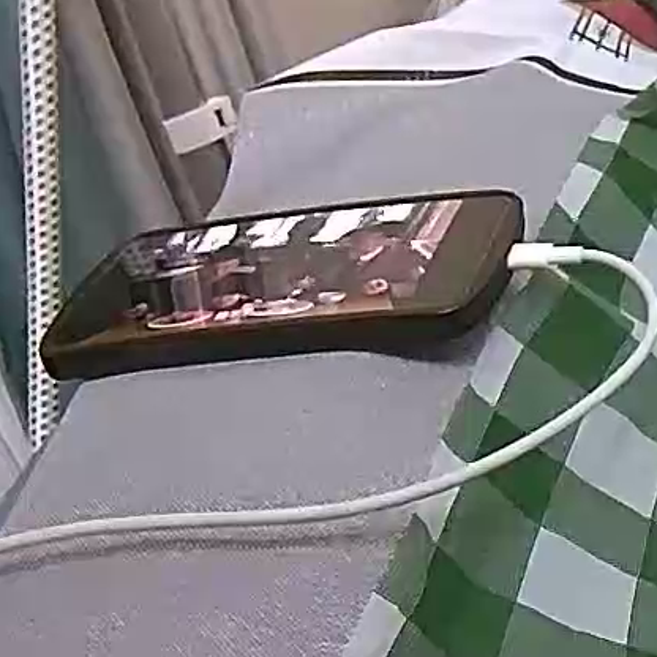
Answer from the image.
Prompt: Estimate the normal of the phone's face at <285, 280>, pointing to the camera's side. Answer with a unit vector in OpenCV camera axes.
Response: (-0.27, -0.82, -0.50)

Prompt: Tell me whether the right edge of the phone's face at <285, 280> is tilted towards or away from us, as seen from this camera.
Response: Towards.

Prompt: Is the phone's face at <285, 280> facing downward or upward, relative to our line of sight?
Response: Up.

